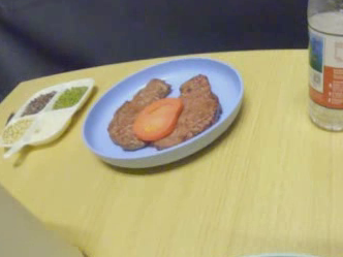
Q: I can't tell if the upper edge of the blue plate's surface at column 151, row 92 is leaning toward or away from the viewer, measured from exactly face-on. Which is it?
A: Away from the viewer.
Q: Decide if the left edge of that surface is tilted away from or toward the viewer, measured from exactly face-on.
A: Away from the viewer.
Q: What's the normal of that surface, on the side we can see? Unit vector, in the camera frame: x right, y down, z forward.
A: (-0.29, -0.72, -0.63)
